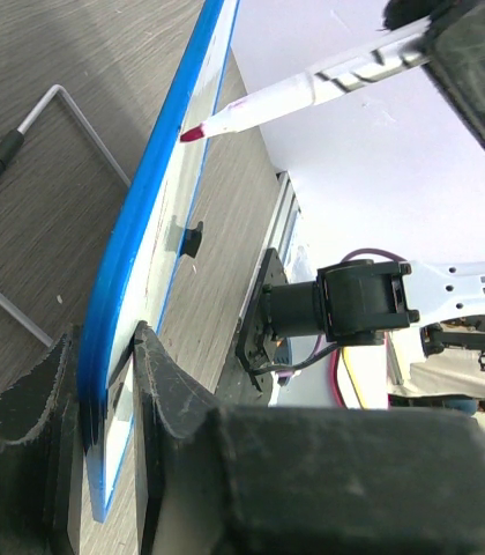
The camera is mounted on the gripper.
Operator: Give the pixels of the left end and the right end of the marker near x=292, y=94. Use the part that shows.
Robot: x=179, y=139 and x=433, y=37
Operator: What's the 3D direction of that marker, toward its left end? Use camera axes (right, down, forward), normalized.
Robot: x=-0.96, y=0.28, z=0.09
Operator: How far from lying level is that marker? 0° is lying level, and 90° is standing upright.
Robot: 73°
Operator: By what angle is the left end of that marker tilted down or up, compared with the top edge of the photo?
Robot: Down by 22°
